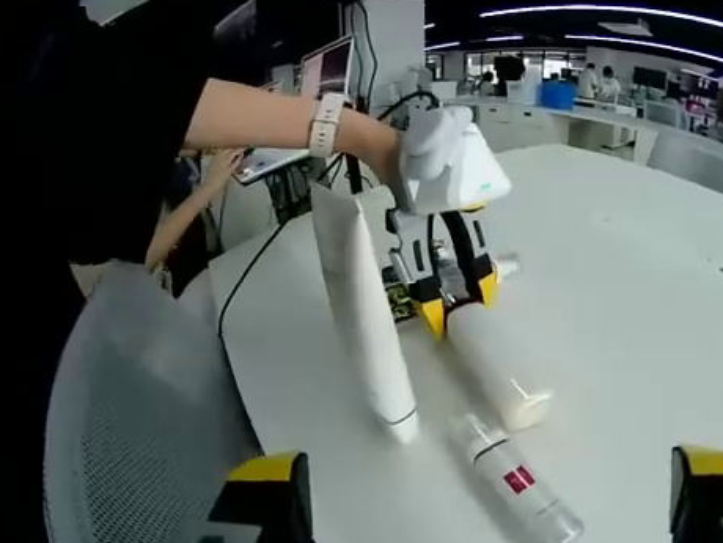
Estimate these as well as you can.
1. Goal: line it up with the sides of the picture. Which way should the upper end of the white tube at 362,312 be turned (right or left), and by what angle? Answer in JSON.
{"turn": "right", "degrees": 18}
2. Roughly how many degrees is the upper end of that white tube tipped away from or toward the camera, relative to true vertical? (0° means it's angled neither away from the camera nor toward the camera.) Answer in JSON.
{"direction": "away", "degrees": 5}
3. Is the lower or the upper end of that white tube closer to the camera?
the upper end
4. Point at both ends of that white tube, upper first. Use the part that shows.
327,181 and 411,439
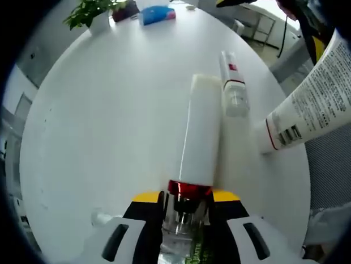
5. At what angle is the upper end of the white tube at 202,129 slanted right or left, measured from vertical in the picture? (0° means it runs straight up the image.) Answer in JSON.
{"direction": "right", "degrees": 6}
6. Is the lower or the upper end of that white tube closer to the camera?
the lower end
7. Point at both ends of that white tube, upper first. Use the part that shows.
207,75 and 195,184
